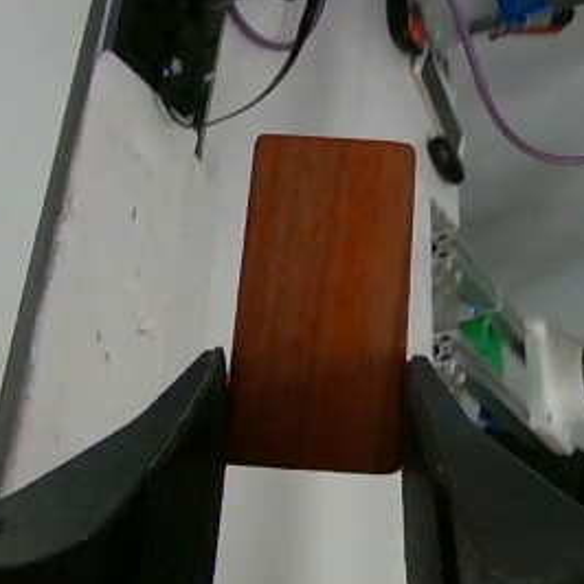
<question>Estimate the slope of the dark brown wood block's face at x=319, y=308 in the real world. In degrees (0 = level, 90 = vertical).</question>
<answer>65 deg</answer>
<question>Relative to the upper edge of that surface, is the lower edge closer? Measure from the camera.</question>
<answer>yes</answer>
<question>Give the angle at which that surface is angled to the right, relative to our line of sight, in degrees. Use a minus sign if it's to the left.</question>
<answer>-4</answer>
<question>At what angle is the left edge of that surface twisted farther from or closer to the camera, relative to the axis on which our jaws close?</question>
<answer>farther by 2 deg</answer>
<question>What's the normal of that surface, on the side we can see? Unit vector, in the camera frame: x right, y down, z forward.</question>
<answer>x=-0.10, y=-0.24, z=-0.96</answer>
